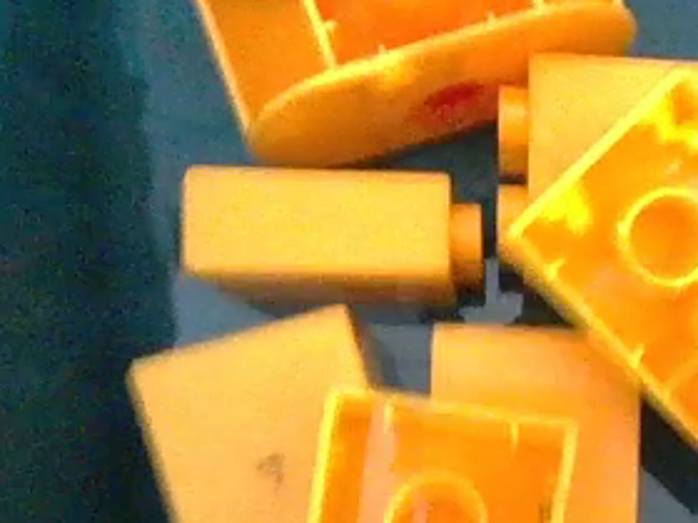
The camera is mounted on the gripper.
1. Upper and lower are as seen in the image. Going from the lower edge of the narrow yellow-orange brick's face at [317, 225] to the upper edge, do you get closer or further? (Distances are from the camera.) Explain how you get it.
Normal (right, down, forward): x=-0.16, y=-0.17, z=-0.97
Result: further
